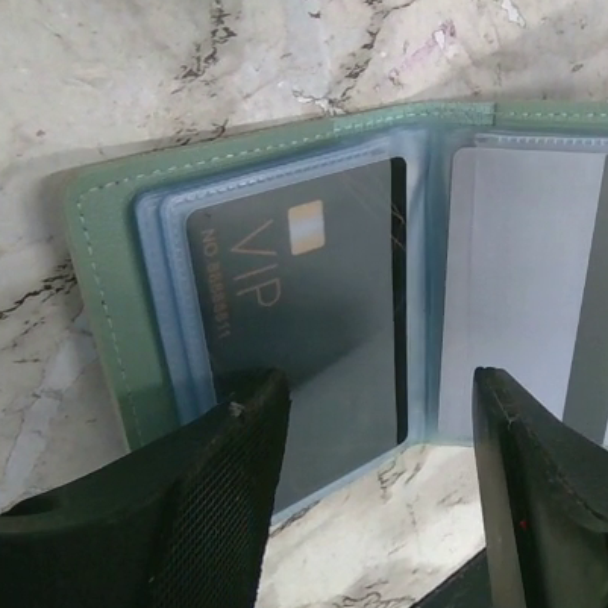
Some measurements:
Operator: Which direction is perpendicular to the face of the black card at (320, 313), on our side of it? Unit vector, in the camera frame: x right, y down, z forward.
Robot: [0.49, 0.39, -0.78]
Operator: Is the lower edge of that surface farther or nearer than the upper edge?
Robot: farther
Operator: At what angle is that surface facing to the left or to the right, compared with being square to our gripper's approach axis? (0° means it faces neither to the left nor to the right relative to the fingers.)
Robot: to the right by 39 deg
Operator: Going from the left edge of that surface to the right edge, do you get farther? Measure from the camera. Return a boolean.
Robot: true
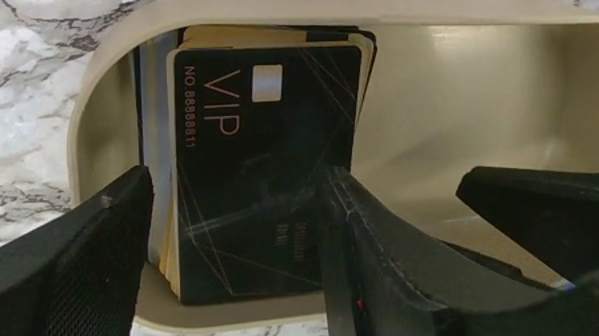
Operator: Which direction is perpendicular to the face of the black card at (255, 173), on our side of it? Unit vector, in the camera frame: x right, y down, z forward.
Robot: [0.28, 0.46, -0.84]
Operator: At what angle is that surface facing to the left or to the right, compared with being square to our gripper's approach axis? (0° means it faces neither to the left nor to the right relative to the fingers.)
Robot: to the right by 14 deg
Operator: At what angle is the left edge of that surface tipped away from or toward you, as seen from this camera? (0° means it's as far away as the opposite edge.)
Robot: toward me by 14 deg
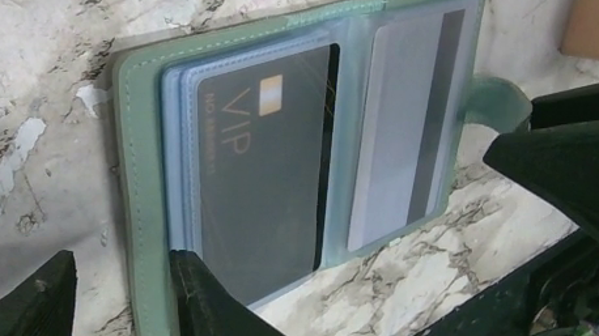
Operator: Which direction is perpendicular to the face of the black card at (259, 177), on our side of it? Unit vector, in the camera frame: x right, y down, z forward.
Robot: [0.69, 0.34, -0.64]
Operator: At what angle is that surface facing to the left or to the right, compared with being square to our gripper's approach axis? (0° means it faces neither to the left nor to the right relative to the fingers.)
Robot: to the right by 32 deg
